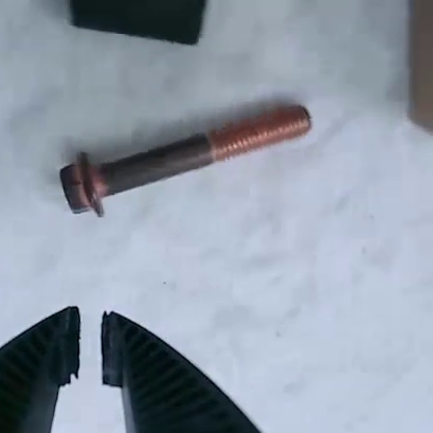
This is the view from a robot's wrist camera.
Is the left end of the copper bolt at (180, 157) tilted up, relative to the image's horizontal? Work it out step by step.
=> Ends: left (65, 194); right (309, 117)
Result: no
